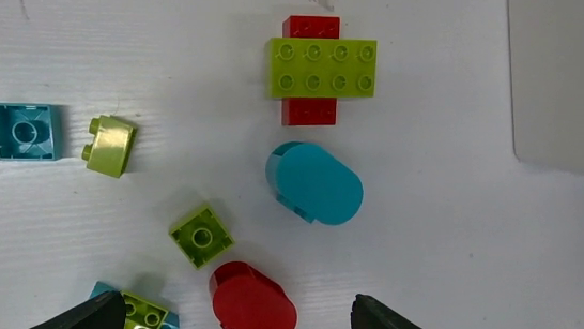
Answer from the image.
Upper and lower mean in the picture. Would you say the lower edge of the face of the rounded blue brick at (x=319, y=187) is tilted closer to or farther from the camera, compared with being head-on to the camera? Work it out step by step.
Normal (right, down, forward): [0.27, 0.10, -0.96]
Result: Farther.
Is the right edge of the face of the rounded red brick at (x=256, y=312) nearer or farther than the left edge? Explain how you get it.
Normal (right, down, forward): [0.25, 0.10, -0.96]
Result: Farther.
